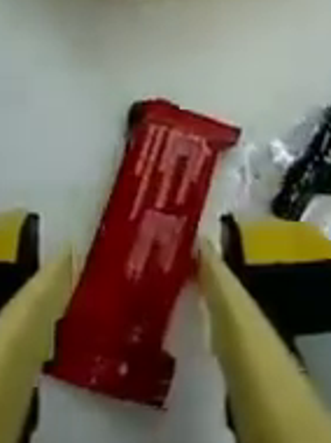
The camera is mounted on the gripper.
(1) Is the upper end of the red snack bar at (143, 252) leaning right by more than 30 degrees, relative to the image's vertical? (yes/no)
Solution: No
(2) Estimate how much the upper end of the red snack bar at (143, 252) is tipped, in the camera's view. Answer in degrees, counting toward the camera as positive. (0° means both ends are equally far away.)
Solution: -6
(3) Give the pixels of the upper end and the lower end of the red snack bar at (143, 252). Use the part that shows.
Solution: (184, 107) and (97, 393)
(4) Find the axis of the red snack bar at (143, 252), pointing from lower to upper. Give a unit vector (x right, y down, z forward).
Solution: (0.26, -0.95, 0.16)
